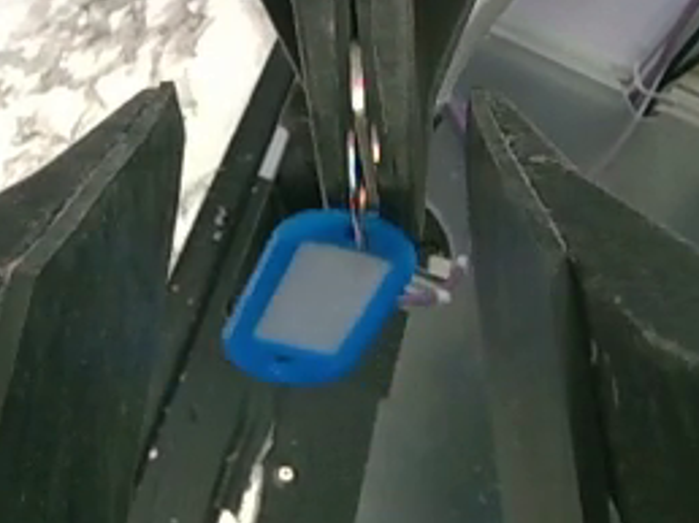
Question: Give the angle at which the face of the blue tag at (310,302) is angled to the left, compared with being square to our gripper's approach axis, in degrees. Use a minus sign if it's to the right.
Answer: 3

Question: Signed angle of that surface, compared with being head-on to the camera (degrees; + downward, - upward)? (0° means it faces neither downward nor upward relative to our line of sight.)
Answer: 47

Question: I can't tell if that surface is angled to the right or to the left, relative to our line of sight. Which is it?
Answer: Left.

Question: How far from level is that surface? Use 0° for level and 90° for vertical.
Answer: 79 deg.

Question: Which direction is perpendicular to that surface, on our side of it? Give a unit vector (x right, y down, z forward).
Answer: [-0.07, 0.70, -0.71]

